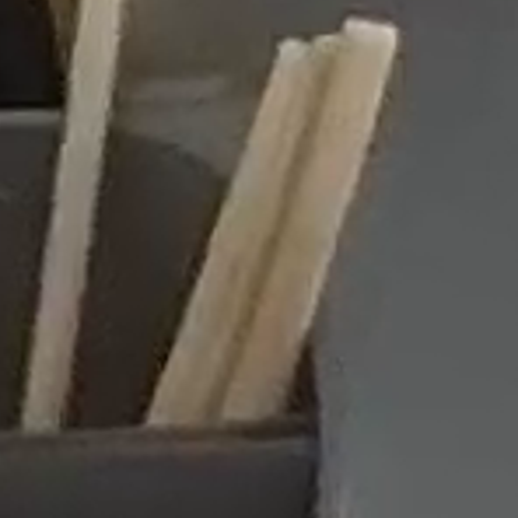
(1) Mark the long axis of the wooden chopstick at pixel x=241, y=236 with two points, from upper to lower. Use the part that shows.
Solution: x=308, y=36 and x=171, y=435
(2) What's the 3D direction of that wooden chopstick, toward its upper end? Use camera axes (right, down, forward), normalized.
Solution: x=0.30, y=-0.85, z=-0.44
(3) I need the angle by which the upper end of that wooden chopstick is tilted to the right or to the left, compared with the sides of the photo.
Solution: 19° to the right
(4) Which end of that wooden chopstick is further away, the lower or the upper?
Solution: The lower end
